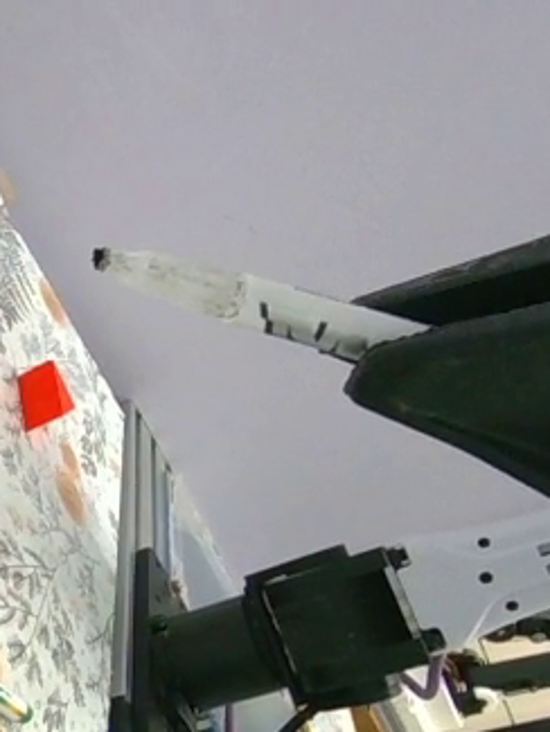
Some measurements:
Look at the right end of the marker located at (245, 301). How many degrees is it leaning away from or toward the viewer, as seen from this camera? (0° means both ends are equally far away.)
away from the viewer by 22 degrees
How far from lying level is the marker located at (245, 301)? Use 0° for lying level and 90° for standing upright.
39 degrees
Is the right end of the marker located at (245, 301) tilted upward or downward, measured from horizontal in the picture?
downward
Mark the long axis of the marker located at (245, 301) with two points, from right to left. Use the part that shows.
(414, 350) and (92, 256)
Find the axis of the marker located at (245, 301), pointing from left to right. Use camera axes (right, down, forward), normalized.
(0.86, 0.30, 0.41)
